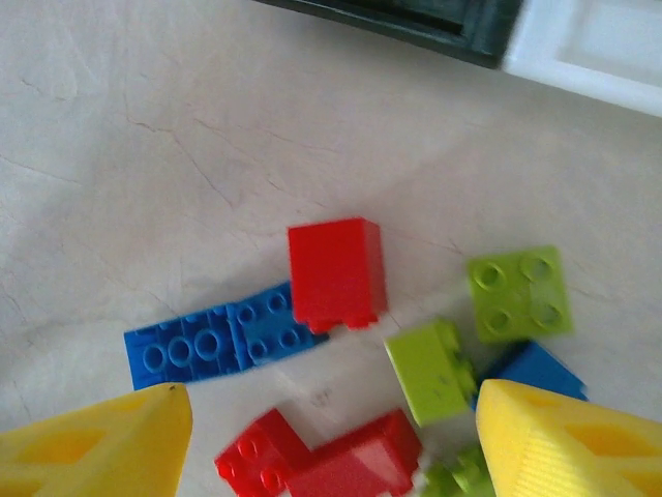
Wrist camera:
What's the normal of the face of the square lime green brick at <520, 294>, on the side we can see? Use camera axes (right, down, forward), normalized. x=-0.32, y=-0.04, z=-0.95
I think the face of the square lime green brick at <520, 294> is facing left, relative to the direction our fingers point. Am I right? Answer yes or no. Yes
